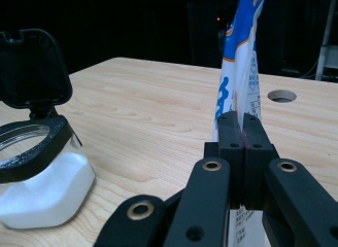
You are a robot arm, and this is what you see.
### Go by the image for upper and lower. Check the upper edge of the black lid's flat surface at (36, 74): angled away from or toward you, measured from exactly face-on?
Toward.

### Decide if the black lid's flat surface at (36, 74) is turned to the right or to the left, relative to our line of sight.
Left.

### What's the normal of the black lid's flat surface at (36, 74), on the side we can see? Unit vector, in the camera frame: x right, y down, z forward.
(-0.09, 0.36, -0.93)

